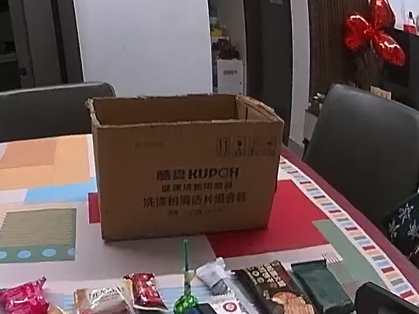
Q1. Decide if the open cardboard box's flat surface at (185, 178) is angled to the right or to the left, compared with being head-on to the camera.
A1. to the right

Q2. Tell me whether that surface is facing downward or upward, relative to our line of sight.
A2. downward

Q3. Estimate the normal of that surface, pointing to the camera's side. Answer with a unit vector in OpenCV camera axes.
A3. x=0.31, y=0.38, z=-0.87

